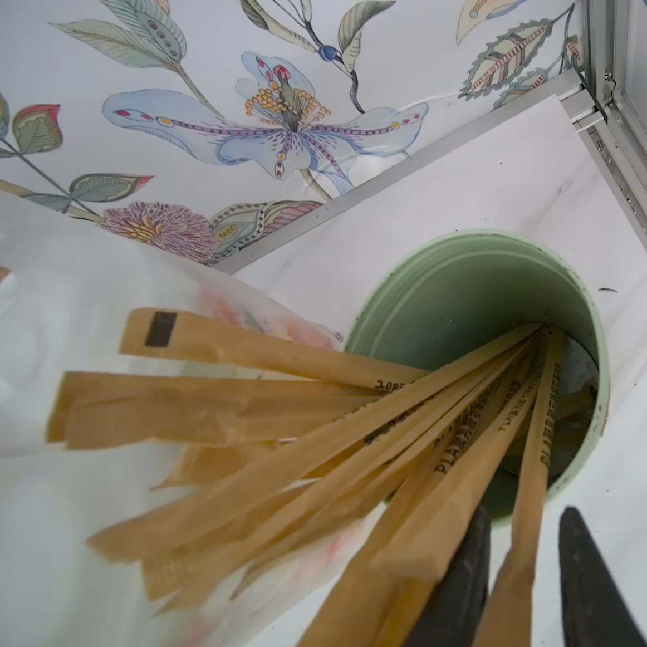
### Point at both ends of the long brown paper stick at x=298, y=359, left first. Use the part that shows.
x=125, y=324 and x=423, y=384

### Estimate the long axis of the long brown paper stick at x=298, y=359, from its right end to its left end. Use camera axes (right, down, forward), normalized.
x=-0.91, y=-0.26, z=-0.31

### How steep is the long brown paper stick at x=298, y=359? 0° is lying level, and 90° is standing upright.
60°.

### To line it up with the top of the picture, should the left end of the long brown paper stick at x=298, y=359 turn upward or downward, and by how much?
Turn it 11° downward.

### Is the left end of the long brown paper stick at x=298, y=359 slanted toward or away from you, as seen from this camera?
Toward me.

